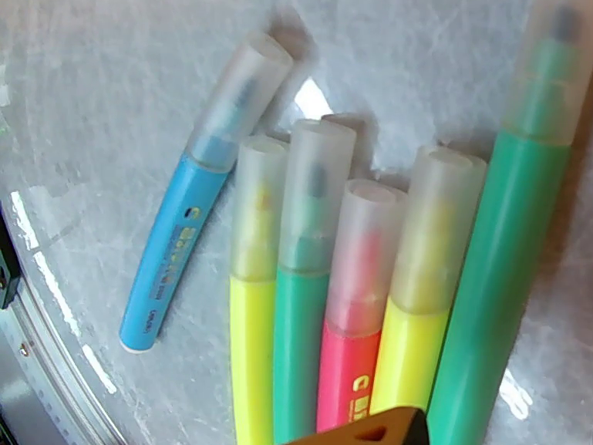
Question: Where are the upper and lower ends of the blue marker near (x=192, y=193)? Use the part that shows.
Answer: (x=273, y=39) and (x=133, y=352)

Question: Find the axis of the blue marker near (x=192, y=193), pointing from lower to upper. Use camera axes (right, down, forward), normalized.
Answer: (0.46, -0.70, -0.55)

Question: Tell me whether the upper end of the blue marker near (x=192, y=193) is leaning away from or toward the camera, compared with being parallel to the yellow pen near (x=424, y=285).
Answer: toward the camera

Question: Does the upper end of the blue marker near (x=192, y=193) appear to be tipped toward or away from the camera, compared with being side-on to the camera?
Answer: toward the camera

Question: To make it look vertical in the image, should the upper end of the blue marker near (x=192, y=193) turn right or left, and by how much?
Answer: turn it 24° left

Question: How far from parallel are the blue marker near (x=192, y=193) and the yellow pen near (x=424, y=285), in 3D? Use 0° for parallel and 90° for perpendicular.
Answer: 27°

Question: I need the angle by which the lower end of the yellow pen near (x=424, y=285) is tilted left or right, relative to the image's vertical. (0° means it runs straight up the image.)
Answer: 12° left

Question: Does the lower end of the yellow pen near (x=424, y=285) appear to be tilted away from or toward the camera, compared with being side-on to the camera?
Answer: away from the camera

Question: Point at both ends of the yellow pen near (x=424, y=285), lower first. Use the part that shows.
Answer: (x=397, y=419) and (x=454, y=150)

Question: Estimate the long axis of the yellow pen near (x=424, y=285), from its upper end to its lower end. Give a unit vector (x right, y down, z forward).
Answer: (-0.15, 0.94, 0.32)

